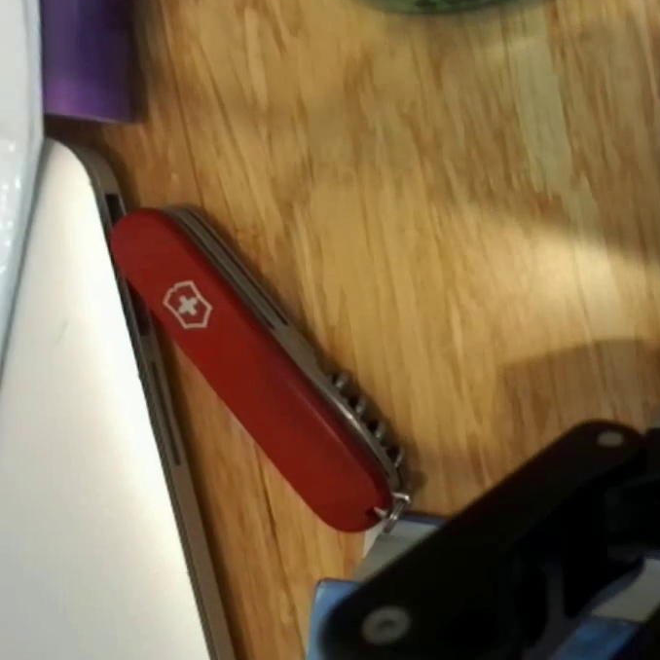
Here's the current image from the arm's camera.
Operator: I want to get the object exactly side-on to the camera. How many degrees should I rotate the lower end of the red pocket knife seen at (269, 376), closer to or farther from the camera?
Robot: Turn it 5 degrees farther from the camera.
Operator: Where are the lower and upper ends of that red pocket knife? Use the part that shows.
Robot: (395, 521) and (128, 214)
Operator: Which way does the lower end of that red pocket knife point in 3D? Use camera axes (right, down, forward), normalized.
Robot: (0.61, 0.79, -0.08)
